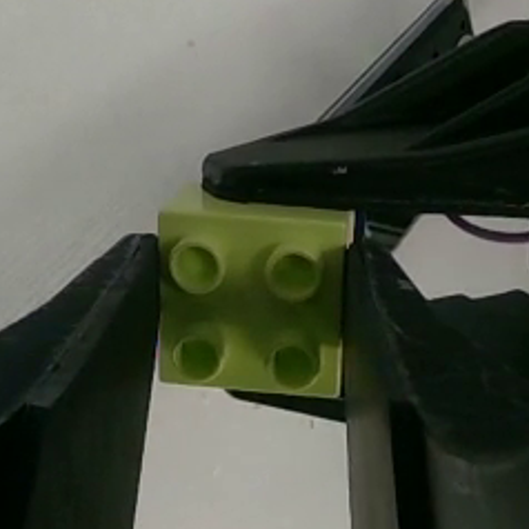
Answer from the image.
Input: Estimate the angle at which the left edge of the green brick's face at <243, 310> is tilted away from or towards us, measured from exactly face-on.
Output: 8° away.
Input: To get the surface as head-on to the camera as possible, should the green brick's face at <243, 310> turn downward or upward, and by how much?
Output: Turn it 22° up.
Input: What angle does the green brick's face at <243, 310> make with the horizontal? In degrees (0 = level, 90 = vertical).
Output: 54°.
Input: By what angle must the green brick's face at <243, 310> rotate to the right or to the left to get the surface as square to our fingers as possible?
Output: Turn it 6° right.
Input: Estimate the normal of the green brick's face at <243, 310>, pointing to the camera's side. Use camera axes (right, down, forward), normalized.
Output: [-0.10, 0.32, -0.94]
